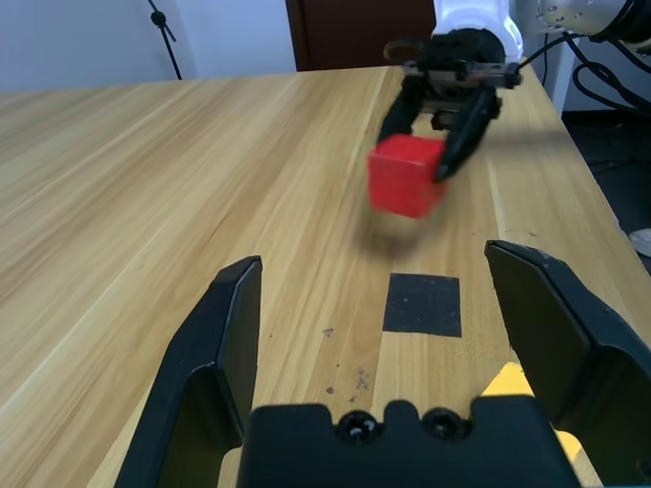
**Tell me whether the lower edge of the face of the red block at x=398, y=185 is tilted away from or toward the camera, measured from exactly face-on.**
Away.

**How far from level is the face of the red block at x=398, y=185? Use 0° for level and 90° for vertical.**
87 degrees.

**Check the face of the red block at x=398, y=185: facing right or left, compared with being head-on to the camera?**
Left.

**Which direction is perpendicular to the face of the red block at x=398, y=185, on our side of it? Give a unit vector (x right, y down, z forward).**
(-0.61, 0.51, -0.61)

